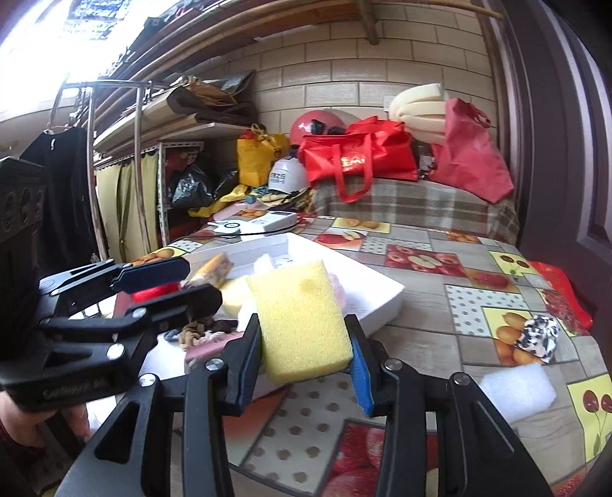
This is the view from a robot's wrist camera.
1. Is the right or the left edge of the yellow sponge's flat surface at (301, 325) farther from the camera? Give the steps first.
Normal (right, down, forward): [-0.15, -0.63, -0.76]
Result: left
